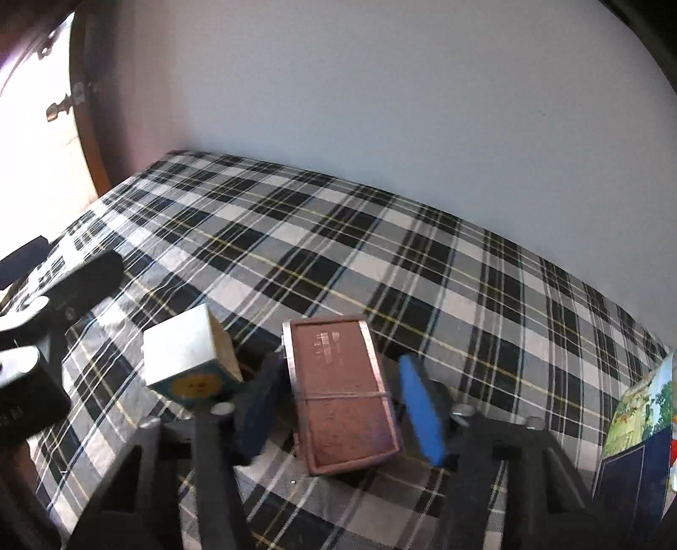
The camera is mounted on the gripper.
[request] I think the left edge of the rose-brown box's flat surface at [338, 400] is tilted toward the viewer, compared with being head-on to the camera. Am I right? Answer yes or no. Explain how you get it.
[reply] Normal (right, down, forward): (0.15, -0.69, -0.71)
Result: yes
